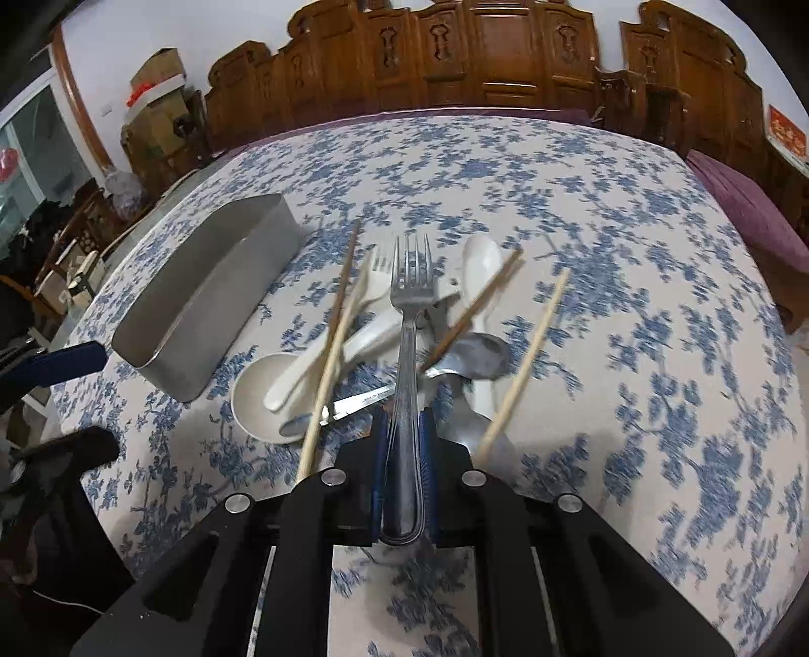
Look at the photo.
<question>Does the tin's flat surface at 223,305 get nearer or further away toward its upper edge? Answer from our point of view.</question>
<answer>Nearer</answer>
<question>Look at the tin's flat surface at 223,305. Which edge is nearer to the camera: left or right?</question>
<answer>Left</answer>
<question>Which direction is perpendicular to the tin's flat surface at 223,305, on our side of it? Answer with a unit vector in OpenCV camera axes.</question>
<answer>x=0.92, y=0.17, z=-0.35</answer>
